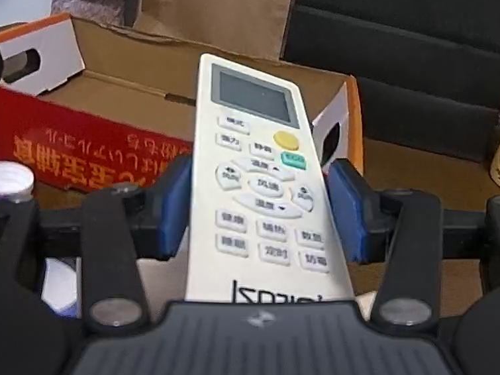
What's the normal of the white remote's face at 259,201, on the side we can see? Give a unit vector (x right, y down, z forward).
(0.38, -0.71, -0.60)
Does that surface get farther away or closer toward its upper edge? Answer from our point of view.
Farther away.
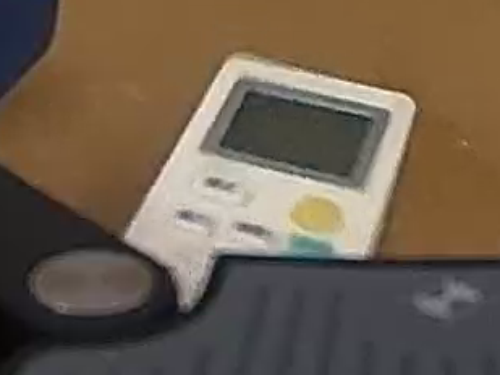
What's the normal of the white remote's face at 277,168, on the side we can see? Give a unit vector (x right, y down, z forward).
(0.06, -0.72, -0.69)
